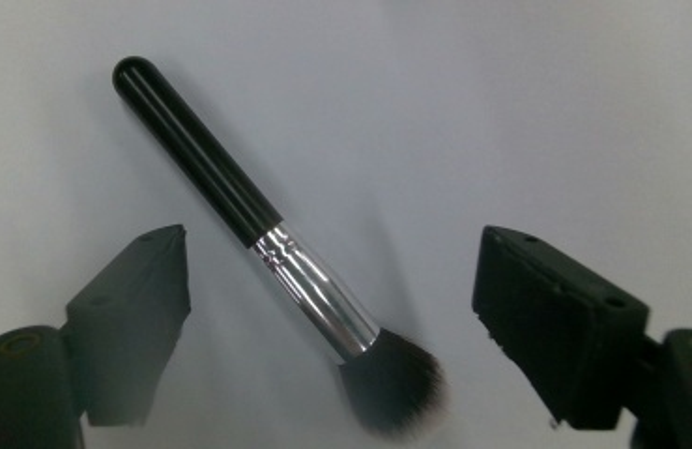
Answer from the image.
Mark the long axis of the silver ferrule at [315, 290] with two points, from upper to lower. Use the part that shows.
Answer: [265, 235] and [368, 348]
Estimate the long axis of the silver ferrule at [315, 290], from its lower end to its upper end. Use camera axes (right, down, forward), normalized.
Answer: x=-0.67, y=-0.74, z=-0.05
